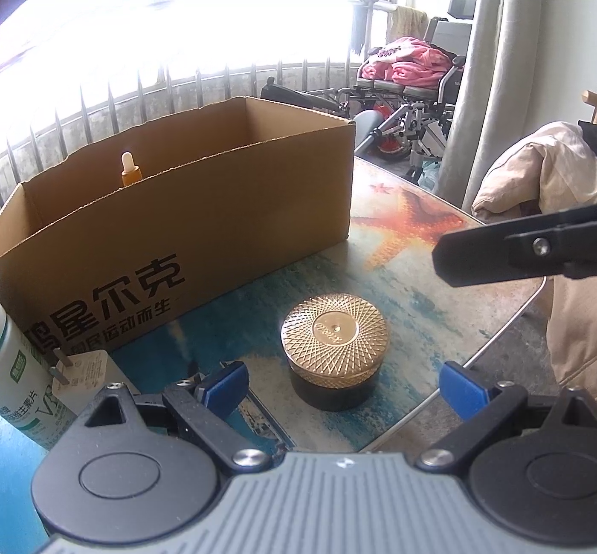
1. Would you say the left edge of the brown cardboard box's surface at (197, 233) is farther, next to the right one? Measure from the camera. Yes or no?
no
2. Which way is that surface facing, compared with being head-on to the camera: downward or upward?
down
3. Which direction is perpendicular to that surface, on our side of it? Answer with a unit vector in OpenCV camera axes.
(0.56, 0.56, -0.61)
